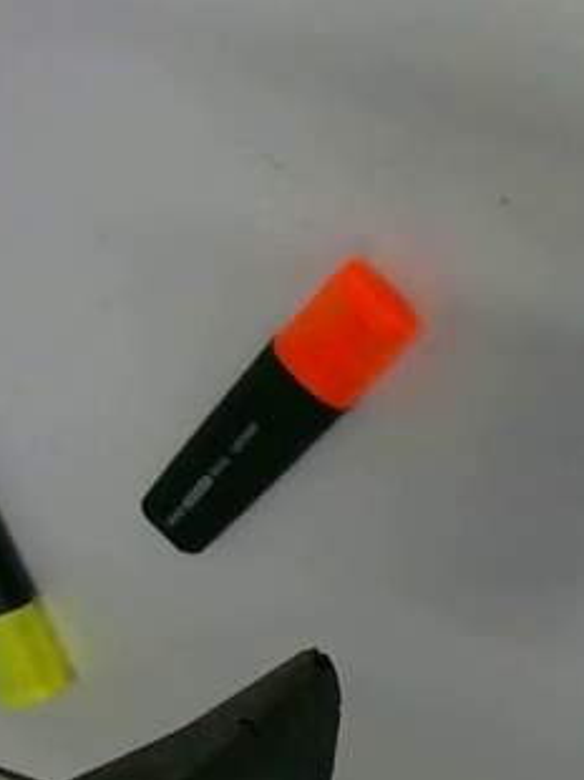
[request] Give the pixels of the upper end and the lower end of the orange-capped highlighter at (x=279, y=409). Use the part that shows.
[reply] (x=393, y=289) and (x=161, y=534)
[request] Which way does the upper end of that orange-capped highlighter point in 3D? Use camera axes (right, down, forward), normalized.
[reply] [0.59, -0.64, -0.50]
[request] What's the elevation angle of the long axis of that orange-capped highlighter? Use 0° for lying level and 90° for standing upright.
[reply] 2 degrees
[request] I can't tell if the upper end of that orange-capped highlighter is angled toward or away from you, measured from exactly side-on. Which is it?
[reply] toward me
